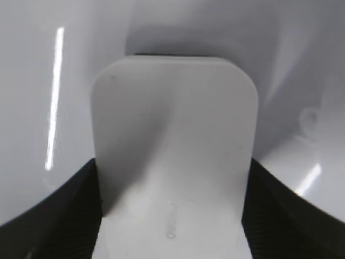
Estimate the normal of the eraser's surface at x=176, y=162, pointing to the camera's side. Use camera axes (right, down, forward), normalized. [-0.02, 0.37, -0.93]
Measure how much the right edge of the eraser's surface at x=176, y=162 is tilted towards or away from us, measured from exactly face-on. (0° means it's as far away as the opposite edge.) 0 degrees
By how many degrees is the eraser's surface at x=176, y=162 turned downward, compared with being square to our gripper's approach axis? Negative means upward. -5
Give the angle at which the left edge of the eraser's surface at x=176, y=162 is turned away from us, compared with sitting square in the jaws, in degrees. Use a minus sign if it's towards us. 2
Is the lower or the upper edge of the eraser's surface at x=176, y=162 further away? The lower edge
